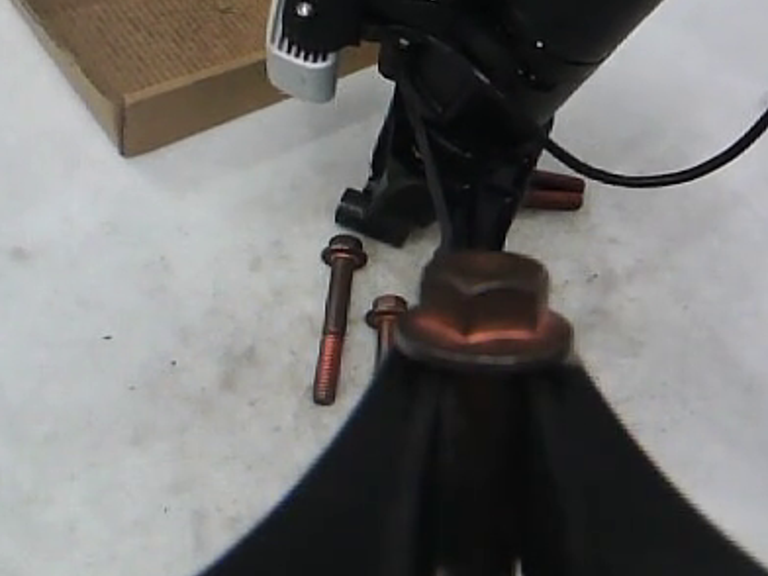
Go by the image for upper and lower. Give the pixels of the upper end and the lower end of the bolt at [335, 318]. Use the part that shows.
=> [347, 235] and [323, 405]
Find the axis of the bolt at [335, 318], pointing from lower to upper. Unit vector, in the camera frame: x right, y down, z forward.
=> [0.09, -0.88, 0.47]
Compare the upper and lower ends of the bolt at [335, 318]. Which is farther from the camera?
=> Upper
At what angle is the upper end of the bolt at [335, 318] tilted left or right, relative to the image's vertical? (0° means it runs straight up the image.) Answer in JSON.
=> {"direction": "right", "degrees": 8}
